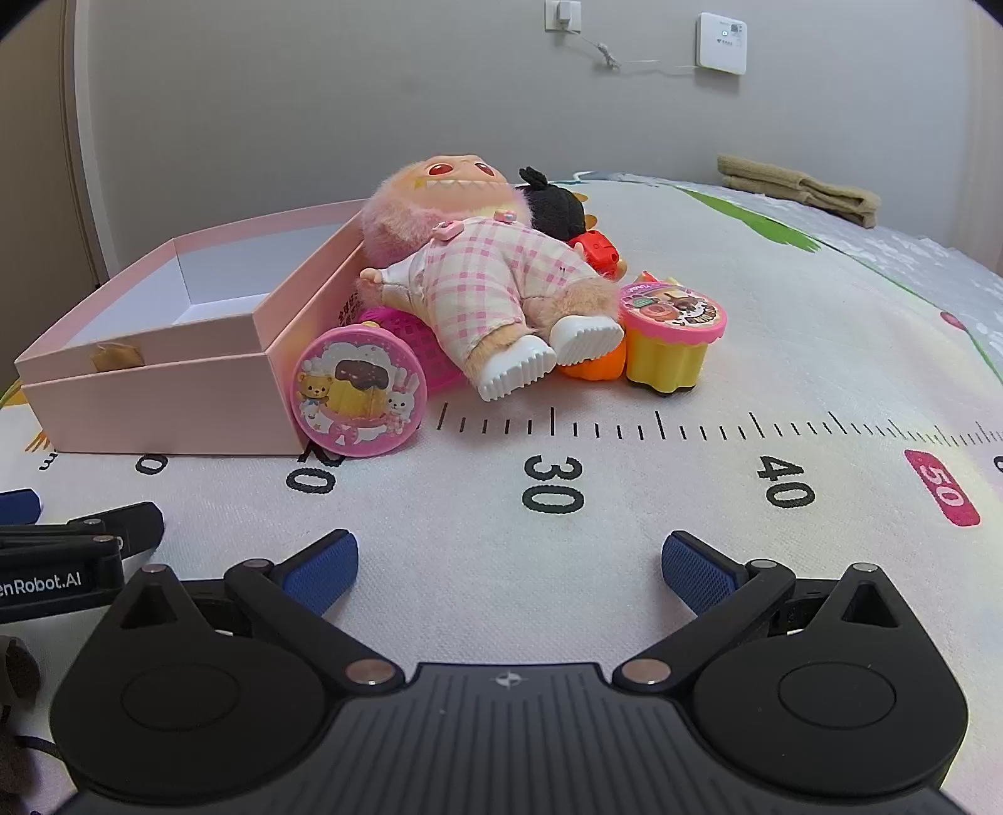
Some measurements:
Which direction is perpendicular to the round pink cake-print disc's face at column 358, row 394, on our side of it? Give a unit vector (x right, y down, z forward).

[0.13, 0.38, -0.92]

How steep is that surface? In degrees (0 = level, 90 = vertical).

74°

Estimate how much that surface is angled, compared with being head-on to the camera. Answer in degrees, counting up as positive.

-21

